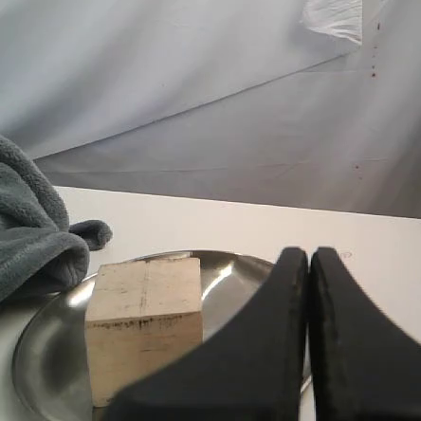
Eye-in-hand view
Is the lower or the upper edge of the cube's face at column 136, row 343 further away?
Lower.
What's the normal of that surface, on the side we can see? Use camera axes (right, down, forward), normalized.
x=0.01, y=0.41, z=-0.91
